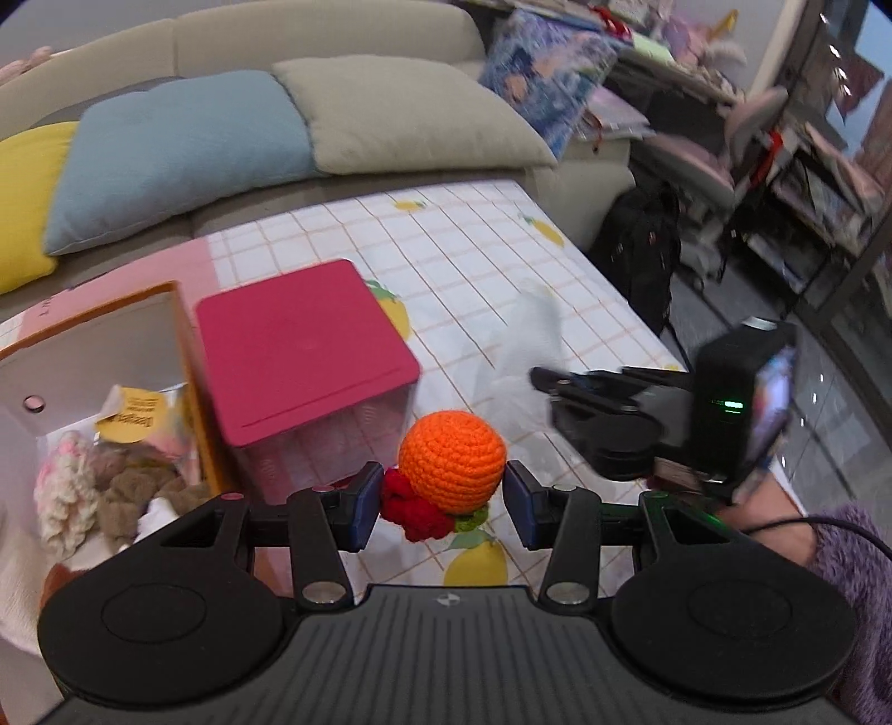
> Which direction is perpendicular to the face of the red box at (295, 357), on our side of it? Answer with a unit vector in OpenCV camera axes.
[0.20, -0.60, -0.78]
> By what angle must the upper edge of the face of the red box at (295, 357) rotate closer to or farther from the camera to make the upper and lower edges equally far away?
Turn it 38° closer to the camera
